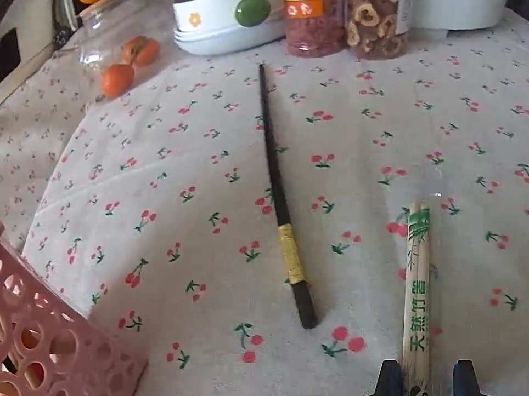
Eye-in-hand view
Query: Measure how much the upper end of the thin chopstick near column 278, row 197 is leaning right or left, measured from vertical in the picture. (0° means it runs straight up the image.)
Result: left by 11°
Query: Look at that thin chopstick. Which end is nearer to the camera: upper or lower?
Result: the lower end
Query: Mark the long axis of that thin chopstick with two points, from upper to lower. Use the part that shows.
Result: column 261, row 64 and column 311, row 328
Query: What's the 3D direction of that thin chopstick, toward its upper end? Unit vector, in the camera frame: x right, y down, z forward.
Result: (-0.12, -0.68, 0.73)
